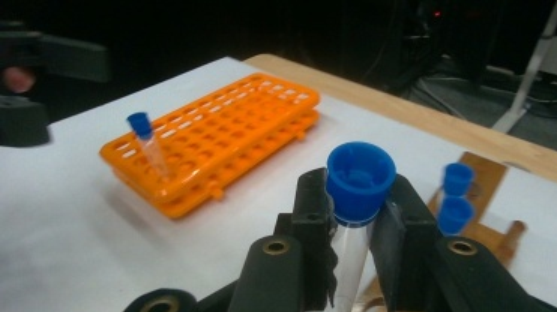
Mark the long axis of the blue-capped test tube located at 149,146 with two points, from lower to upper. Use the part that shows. 163,177 and 135,113
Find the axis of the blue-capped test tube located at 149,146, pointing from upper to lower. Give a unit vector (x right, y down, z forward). x=0.08, y=0.77, z=0.63
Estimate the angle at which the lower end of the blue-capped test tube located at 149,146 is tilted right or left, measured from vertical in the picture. right by 24 deg
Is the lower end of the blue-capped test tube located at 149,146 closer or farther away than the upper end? farther away
